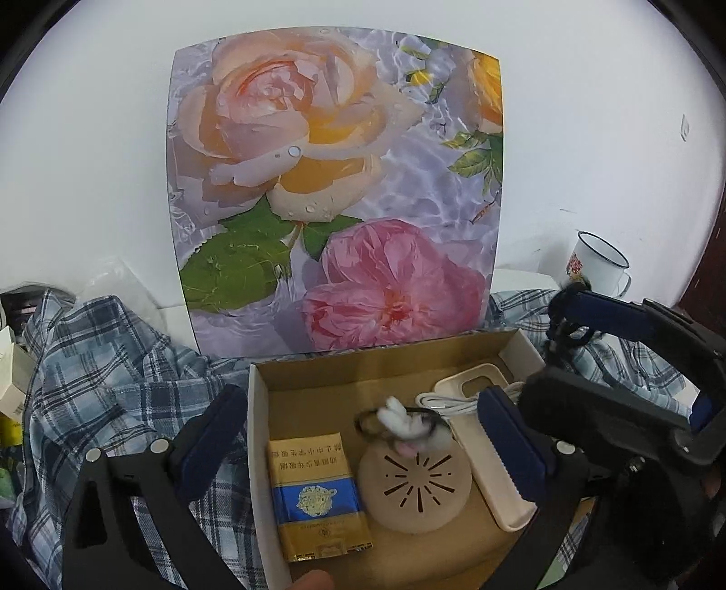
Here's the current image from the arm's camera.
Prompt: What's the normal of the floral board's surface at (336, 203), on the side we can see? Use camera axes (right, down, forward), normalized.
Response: [0.19, 0.37, -0.91]

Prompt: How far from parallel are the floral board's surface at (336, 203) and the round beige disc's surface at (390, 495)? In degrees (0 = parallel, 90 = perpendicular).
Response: 70°.

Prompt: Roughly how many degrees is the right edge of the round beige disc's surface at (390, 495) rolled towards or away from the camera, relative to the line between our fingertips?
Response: Away from the camera by 5°.

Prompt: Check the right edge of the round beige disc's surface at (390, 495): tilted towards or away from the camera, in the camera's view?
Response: Away from the camera.

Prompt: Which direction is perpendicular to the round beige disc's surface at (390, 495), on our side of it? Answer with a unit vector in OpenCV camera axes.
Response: [0.11, -0.74, -0.66]

